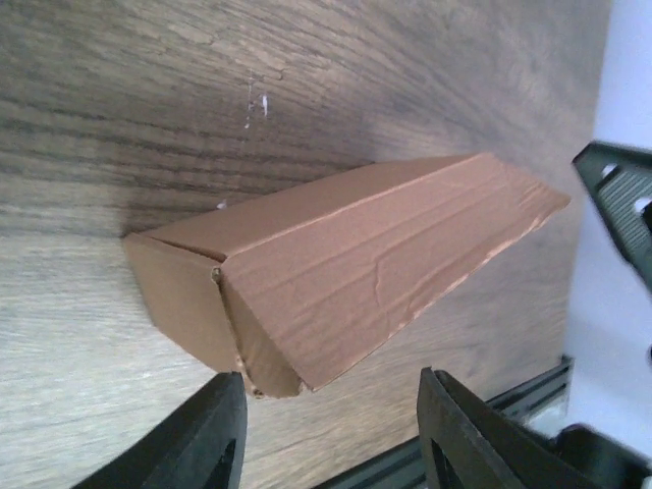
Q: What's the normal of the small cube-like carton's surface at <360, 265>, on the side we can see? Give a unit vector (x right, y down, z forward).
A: (0.31, -0.64, -0.70)
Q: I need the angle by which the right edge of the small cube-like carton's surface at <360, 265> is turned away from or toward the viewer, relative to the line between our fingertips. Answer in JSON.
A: {"direction": "away", "degrees": 19}
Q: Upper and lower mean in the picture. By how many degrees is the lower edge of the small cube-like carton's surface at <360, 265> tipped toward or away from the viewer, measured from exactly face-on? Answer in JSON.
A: {"direction": "toward", "degrees": 40}
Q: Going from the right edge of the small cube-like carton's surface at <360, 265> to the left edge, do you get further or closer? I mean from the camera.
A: Closer
